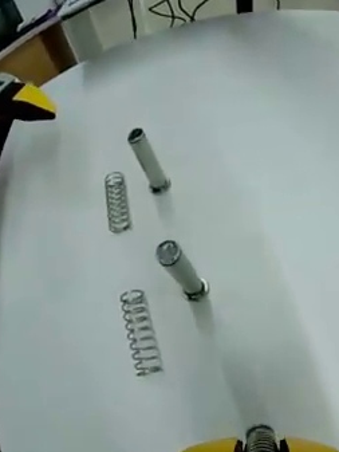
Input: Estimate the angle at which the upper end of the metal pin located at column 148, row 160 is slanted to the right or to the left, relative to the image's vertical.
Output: 26 degrees to the left
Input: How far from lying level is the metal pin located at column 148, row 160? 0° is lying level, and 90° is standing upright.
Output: 87 degrees
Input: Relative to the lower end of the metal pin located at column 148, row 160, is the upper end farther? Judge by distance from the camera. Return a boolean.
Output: false
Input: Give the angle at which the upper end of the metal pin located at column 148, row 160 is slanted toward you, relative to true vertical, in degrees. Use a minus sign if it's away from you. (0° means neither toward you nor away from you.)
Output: 3
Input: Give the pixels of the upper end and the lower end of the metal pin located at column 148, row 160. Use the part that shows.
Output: column 133, row 130 and column 163, row 192
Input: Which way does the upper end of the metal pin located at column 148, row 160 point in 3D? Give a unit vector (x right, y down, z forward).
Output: [-0.28, -0.47, -0.84]
